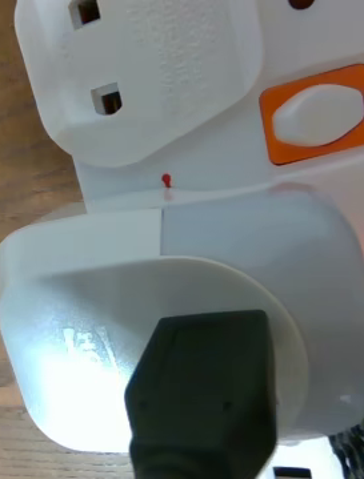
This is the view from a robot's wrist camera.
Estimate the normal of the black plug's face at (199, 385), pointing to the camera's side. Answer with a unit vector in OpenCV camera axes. x=-0.16, y=-0.96, z=-0.24
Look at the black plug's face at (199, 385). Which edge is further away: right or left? left
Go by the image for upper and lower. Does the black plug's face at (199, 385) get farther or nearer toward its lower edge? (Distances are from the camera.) nearer
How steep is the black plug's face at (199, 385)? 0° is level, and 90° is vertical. 87°
